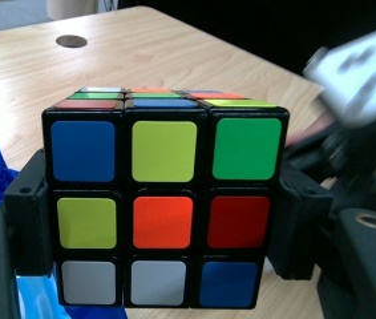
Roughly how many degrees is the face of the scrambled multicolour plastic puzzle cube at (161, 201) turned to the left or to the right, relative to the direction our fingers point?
to the left by 2 degrees
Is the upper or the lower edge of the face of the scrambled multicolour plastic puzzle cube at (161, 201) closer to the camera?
the upper edge
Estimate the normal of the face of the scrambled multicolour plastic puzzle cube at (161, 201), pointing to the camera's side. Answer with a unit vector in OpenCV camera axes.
x=0.18, y=0.25, z=-0.95
